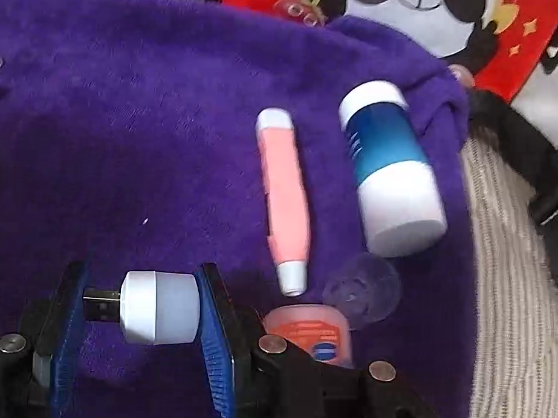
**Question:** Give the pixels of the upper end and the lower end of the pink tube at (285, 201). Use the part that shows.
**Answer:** (271, 108) and (292, 296)

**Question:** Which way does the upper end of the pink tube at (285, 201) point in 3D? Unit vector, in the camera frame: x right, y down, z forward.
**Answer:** [-0.10, -0.89, 0.45]

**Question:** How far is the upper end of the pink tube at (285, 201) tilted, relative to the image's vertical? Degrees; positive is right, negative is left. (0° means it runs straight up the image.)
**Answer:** -6

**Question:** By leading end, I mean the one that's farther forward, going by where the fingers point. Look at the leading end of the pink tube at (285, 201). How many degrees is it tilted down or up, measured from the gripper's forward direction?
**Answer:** Up by 44 degrees.

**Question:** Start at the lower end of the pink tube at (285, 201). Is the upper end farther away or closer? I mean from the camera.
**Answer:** Farther away.

